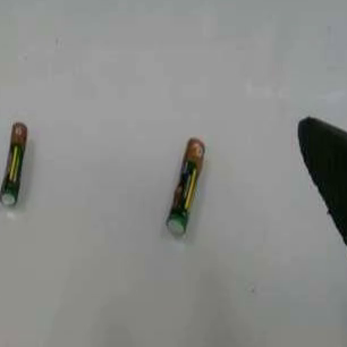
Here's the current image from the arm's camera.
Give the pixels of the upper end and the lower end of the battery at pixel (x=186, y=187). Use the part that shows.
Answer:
(x=199, y=139) and (x=173, y=235)
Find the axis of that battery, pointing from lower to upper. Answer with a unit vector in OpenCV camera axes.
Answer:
(0.30, -0.77, 0.57)
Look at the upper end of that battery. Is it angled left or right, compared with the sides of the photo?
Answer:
Right
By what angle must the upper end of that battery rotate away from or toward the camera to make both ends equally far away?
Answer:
Turn it 34° toward the camera
